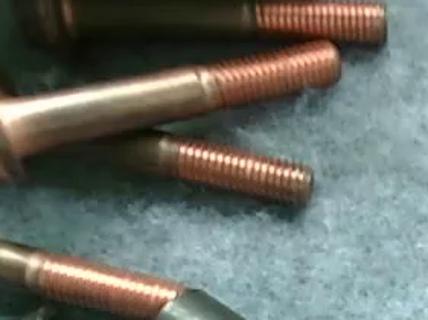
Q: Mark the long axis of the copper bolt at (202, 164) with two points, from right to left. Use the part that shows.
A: (313, 185) and (79, 140)
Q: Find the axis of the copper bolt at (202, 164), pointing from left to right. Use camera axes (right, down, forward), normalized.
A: x=0.96, y=0.14, z=-0.26
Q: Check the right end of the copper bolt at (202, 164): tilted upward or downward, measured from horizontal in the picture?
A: down
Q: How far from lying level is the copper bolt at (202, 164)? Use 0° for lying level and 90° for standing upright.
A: 4 deg
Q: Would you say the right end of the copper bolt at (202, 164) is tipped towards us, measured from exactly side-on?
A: yep
